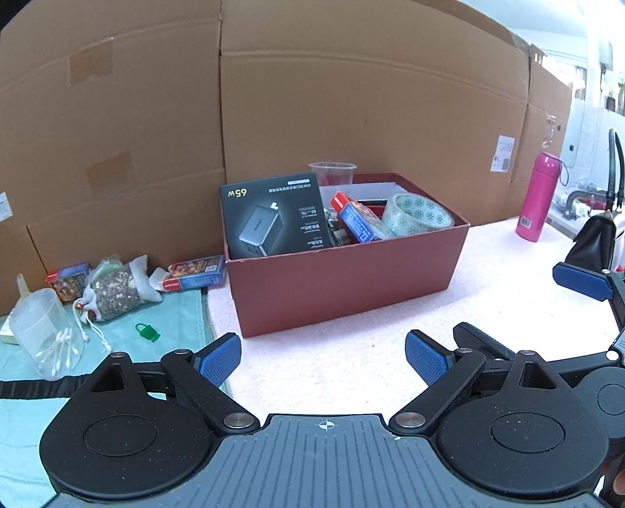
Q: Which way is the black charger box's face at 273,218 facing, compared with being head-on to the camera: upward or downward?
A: up
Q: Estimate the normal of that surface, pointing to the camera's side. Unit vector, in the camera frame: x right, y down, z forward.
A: x=0.17, y=-0.18, z=-0.97
